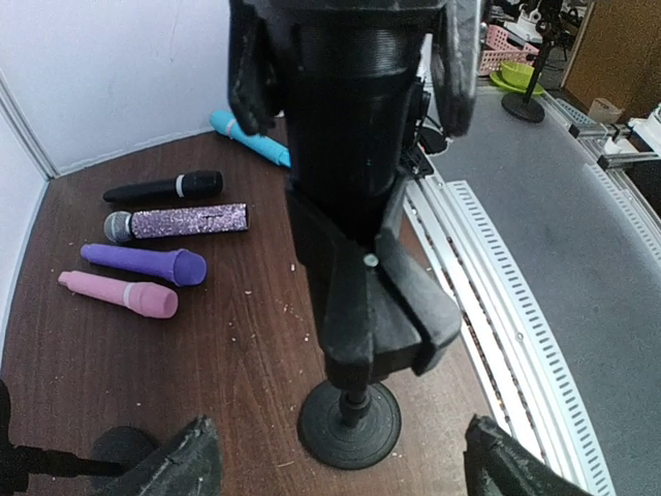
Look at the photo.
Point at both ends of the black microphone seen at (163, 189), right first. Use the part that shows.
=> (222, 182) and (103, 198)
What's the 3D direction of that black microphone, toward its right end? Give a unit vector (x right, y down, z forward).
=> [1.00, -0.04, -0.08]
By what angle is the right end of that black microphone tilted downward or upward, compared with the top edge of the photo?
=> upward by 8°
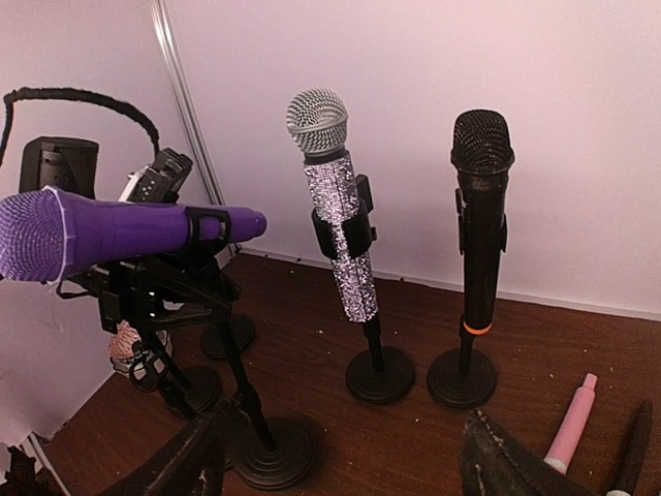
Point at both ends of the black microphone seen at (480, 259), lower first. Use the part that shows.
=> (459, 407) and (484, 109)
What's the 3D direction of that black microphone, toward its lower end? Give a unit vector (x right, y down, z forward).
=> [0.26, 0.67, 0.69]
